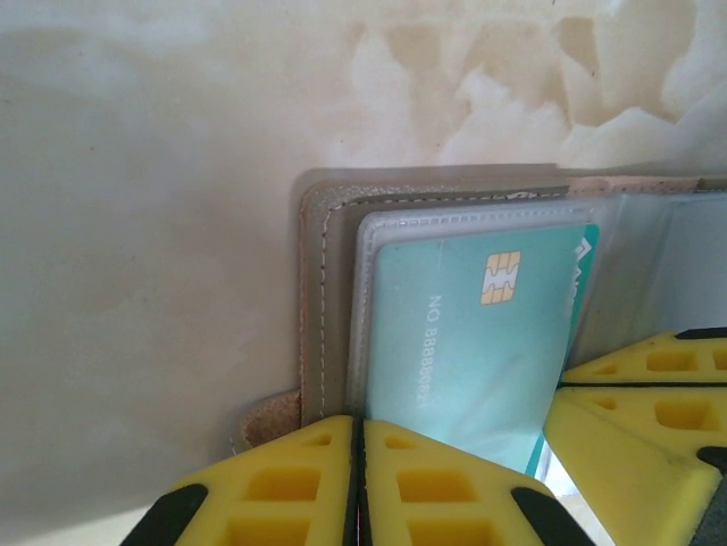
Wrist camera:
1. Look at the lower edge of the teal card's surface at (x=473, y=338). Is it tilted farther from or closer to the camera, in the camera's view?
farther from the camera
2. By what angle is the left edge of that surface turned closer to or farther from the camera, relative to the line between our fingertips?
closer to the camera by 23°
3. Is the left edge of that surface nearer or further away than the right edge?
nearer
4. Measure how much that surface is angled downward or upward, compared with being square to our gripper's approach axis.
upward by 4°
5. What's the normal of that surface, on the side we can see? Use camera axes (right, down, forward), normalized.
[0.39, 0.34, -0.86]
